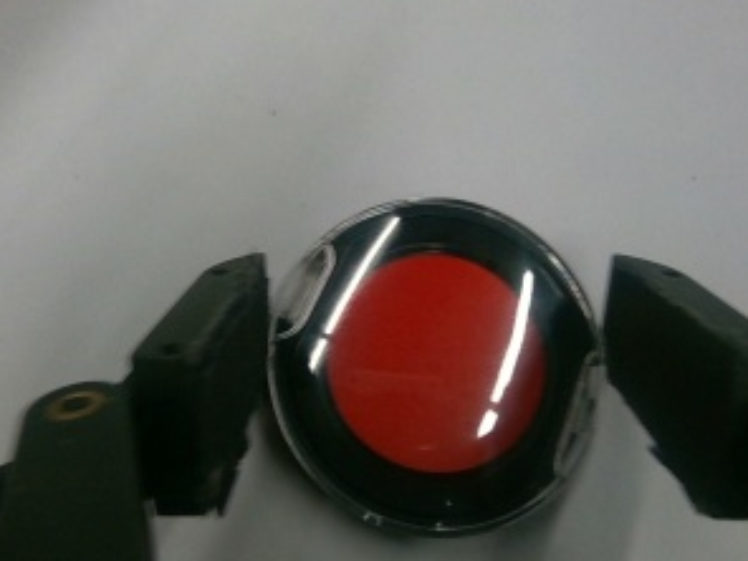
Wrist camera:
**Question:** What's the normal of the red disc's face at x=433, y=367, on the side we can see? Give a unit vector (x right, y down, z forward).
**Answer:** (0.06, -0.31, -0.95)

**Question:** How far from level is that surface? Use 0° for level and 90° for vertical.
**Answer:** 2°

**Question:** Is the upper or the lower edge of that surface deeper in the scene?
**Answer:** The upper edge

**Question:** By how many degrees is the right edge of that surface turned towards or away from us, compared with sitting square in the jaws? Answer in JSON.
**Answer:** {"direction": "away", "degrees": 5}

